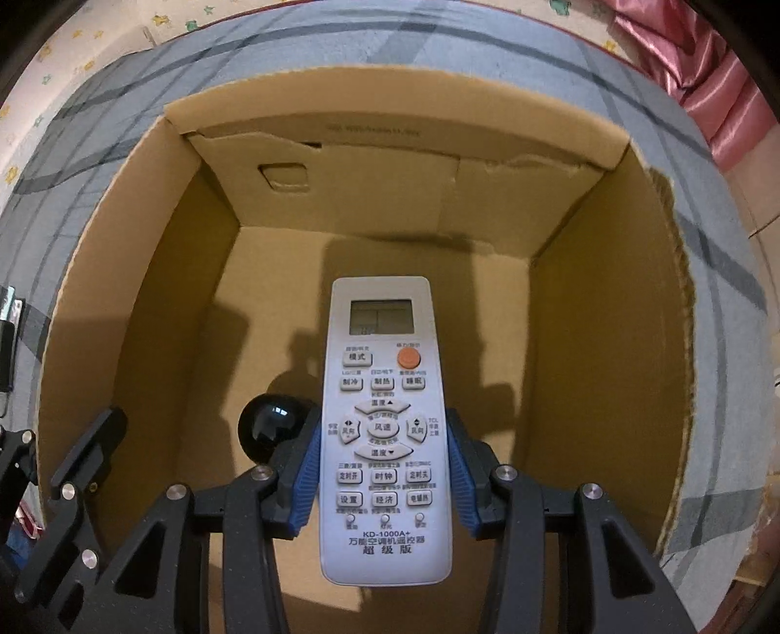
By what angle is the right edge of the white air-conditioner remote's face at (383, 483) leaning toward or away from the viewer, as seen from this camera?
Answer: 3° toward the viewer
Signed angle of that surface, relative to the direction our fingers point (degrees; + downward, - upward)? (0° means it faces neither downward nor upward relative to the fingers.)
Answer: -43
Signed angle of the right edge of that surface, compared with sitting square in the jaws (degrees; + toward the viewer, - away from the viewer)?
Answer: 3
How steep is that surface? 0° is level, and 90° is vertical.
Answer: 15°
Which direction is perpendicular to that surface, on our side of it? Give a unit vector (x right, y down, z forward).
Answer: x=-0.04, y=-0.53, z=-0.85
